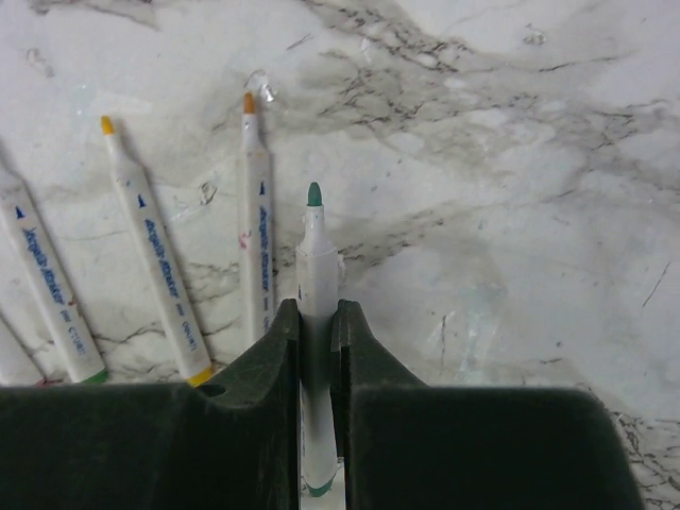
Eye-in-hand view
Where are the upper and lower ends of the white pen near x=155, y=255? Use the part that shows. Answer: x=106, y=116 and x=202, y=383
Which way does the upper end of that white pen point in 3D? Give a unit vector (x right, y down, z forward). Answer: [-0.27, -0.95, -0.17]
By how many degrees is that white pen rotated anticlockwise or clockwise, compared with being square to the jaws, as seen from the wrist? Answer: anticlockwise by 20 degrees
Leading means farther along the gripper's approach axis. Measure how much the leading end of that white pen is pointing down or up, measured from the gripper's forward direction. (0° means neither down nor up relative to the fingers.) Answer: up by 50 degrees
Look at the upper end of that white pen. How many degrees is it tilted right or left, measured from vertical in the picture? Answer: left by 20 degrees
